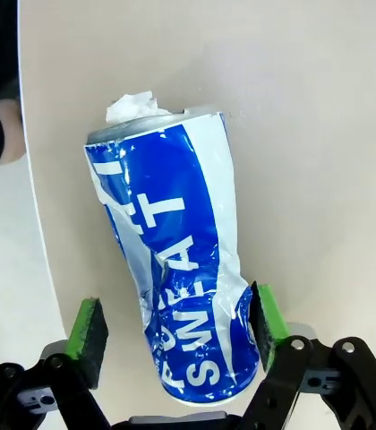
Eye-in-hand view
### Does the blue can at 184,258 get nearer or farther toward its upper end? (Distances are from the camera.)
nearer

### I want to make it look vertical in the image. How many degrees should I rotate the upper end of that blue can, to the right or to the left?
turn it right by 12 deg

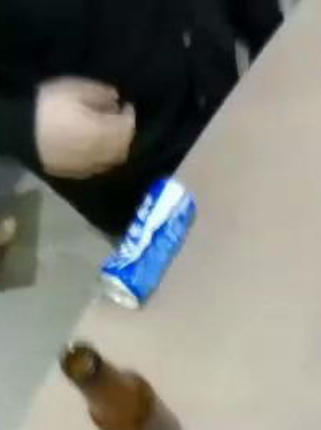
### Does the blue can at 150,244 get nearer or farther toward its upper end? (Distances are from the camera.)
farther

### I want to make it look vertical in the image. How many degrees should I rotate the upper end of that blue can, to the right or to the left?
turn it left by 29 deg

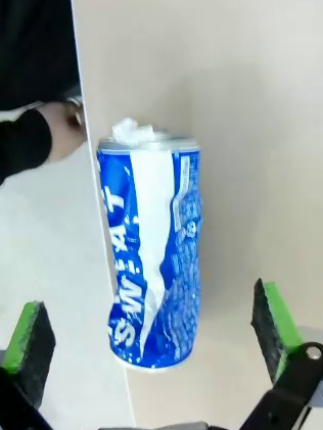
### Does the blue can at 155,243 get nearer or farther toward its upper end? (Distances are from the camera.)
nearer

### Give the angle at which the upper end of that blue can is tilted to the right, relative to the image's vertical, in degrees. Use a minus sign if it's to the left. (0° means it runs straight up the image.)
-1

